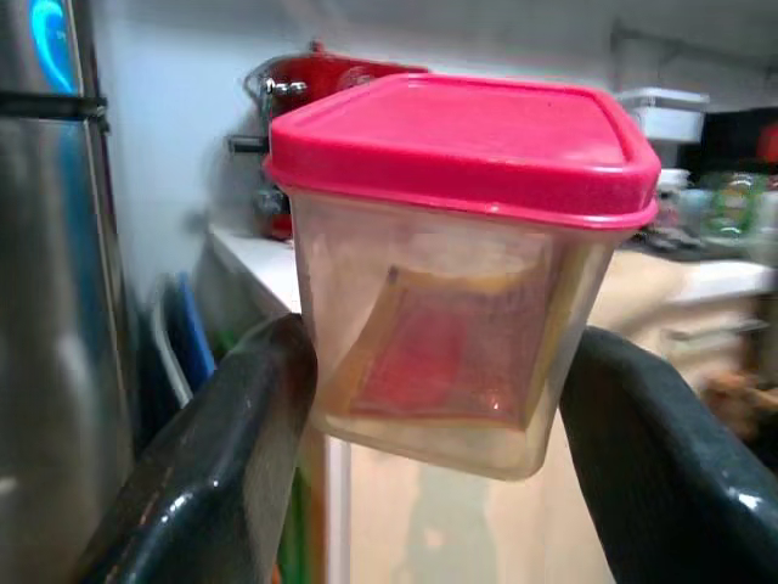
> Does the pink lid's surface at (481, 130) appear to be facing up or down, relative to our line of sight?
up
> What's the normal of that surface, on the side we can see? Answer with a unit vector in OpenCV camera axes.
x=0.03, y=-0.86, z=-0.50
